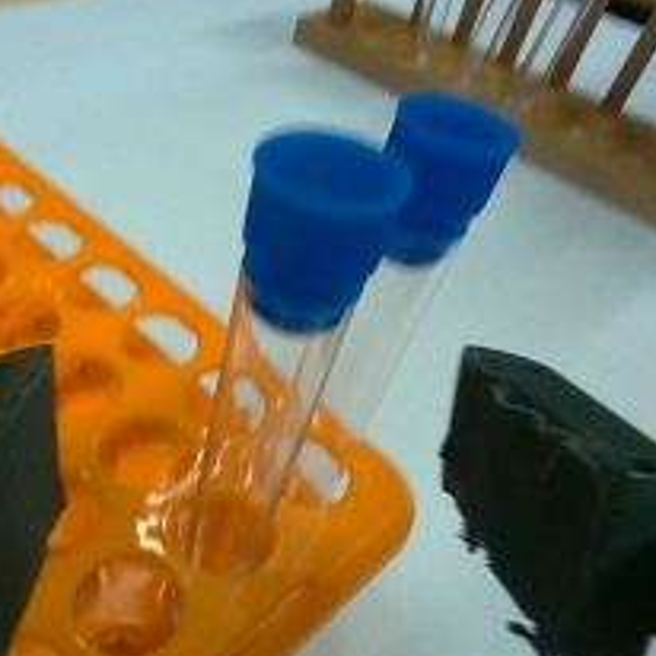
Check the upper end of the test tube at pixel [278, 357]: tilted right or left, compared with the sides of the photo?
right

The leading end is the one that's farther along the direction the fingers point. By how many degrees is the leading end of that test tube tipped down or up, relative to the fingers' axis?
down by 59 degrees

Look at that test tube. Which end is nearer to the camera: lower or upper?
upper

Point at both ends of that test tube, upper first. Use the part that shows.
[341, 136] and [216, 570]

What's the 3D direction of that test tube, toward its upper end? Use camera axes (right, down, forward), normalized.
x=0.24, y=-0.69, z=-0.68

